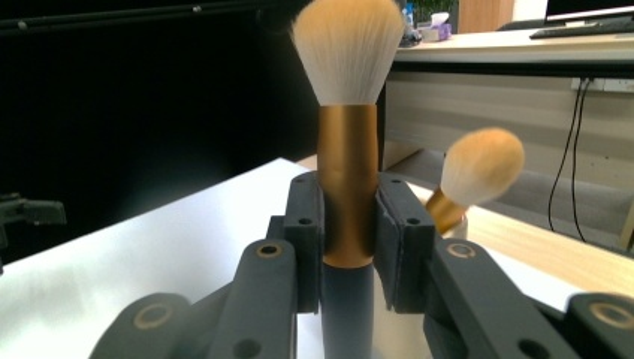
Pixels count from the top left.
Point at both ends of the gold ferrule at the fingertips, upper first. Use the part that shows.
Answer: x=346, y=106 and x=352, y=267
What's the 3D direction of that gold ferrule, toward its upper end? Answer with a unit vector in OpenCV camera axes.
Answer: [-0.07, -0.96, -0.27]
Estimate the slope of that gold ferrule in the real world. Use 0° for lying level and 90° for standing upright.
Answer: 77°
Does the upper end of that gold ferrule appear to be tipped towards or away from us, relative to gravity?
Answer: away
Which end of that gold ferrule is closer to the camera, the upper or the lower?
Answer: upper
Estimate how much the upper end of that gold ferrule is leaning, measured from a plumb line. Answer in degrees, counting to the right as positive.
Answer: 1
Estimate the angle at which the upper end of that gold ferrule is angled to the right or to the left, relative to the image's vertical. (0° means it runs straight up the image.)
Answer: 2° left
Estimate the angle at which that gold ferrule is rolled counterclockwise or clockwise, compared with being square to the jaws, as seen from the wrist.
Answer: 4° CCW
